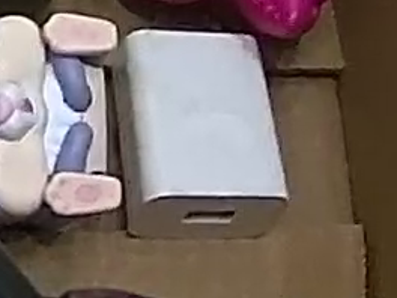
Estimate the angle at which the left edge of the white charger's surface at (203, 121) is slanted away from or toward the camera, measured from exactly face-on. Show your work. Normal (right, down, forward): [0.28, -0.46, -0.84]
Result: 19° toward.
